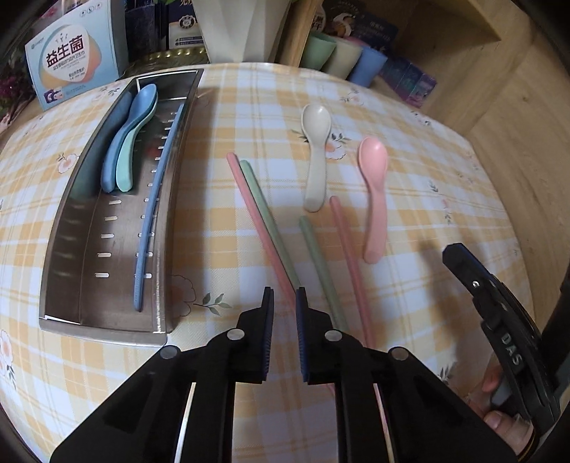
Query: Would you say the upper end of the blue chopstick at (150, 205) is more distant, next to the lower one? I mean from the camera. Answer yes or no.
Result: yes
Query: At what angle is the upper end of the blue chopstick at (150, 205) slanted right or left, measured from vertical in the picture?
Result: right by 13 degrees
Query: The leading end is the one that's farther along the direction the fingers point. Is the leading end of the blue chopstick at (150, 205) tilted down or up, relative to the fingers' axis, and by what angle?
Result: up by 51 degrees
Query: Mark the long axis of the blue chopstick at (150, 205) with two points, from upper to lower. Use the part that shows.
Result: (184, 104) and (138, 311)
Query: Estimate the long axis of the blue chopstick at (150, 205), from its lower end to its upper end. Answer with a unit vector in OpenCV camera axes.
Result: x=-0.10, y=-0.90, z=0.43
